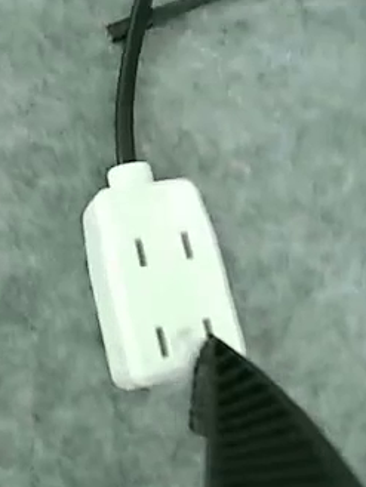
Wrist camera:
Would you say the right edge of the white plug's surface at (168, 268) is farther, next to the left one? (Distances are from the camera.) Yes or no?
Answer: yes
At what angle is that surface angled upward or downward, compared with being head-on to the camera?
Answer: up by 16°
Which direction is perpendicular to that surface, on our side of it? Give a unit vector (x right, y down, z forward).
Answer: x=0.29, y=-0.31, z=-0.91
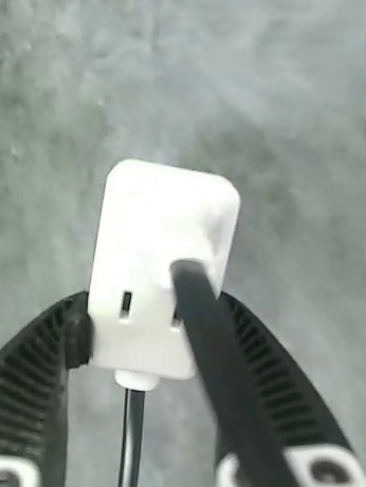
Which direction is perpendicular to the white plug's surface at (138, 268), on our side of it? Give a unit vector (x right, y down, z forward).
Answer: x=-0.02, y=0.25, z=-0.97
